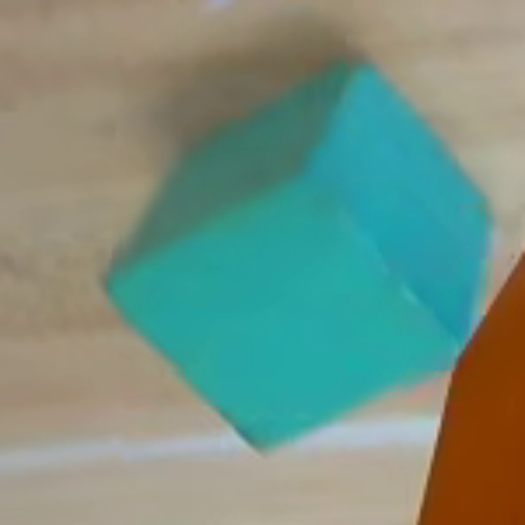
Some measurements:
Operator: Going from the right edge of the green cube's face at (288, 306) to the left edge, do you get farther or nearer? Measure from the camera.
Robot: Farther.
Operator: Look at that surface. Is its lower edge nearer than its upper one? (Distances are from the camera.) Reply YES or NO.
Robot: NO
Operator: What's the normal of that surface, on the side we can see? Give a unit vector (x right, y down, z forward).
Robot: (-0.25, 0.55, -0.79)
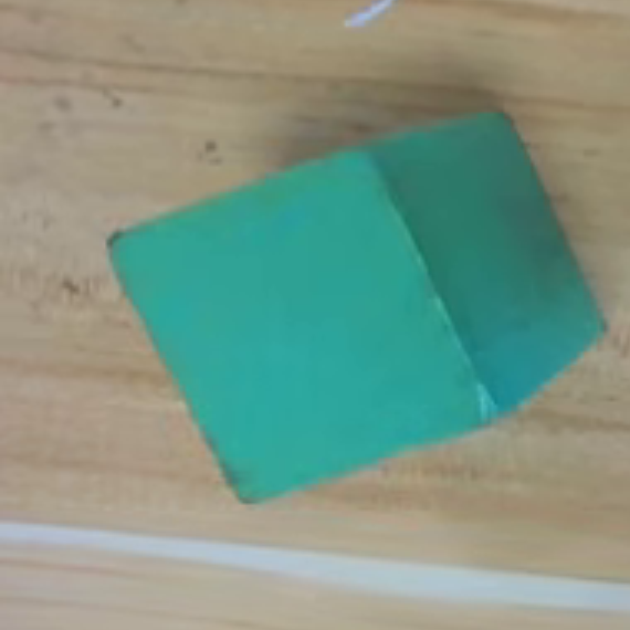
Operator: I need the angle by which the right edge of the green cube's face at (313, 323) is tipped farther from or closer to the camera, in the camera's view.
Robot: 32 degrees closer.
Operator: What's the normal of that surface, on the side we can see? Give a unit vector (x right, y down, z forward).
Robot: (-0.51, 0.26, -0.82)
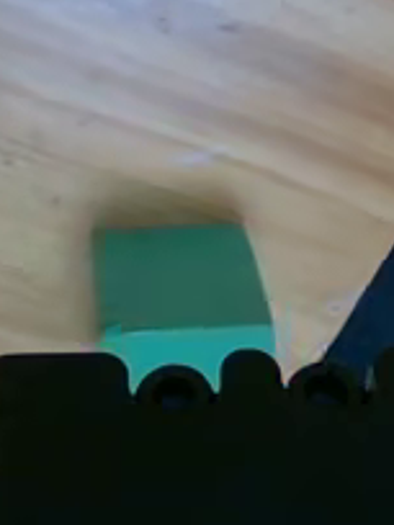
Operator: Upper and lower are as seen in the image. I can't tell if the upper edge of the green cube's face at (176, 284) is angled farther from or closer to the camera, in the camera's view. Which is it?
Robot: Farther.
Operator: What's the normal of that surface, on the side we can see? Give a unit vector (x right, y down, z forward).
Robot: (0.01, -0.81, -0.59)
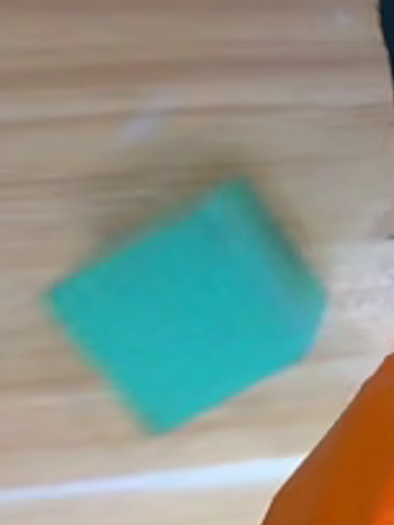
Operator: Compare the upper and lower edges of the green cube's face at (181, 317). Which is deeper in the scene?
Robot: Lower.
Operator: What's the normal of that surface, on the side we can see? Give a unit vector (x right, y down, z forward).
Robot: (-0.22, 0.28, -0.93)
